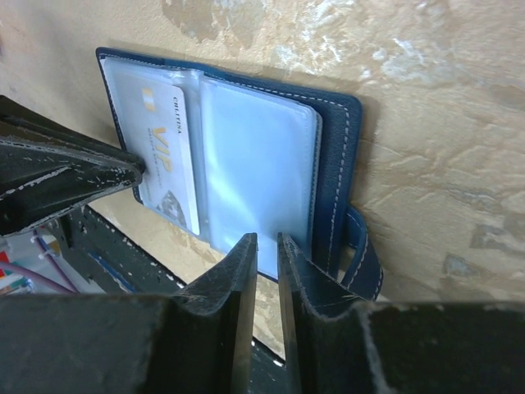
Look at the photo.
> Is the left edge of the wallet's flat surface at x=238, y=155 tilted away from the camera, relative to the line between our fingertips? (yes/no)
yes
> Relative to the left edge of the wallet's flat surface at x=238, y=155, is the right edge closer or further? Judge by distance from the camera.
closer
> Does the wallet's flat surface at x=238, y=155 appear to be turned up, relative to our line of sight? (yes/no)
no
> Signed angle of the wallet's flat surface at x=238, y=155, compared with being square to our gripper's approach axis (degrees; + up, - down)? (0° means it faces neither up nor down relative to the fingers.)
19
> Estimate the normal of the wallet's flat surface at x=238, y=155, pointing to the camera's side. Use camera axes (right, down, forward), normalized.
[-0.60, 0.41, -0.69]
